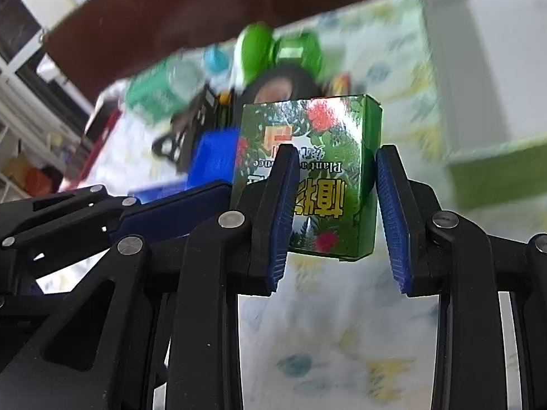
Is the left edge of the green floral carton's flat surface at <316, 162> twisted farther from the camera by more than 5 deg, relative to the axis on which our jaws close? yes
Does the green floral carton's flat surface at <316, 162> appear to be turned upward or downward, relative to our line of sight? upward
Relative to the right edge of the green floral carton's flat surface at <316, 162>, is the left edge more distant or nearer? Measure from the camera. more distant
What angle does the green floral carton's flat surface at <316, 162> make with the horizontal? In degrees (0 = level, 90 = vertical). 18 deg
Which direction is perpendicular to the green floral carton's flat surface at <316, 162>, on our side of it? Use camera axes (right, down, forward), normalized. x=-0.56, y=-0.10, z=-0.83
